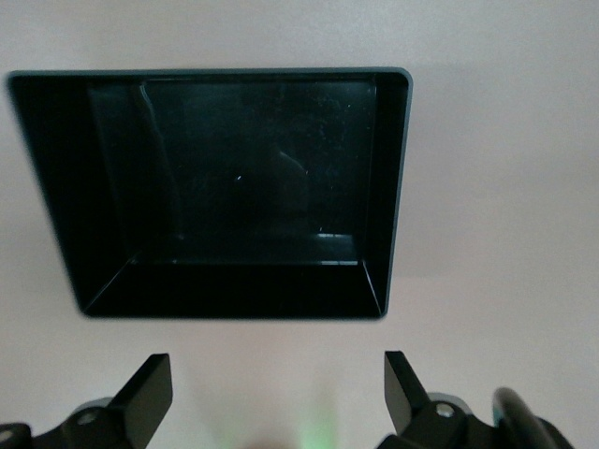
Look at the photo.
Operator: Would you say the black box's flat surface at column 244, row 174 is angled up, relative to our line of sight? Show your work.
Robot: Normal (right, down, forward): [-0.03, 0.40, -0.92]
Result: no
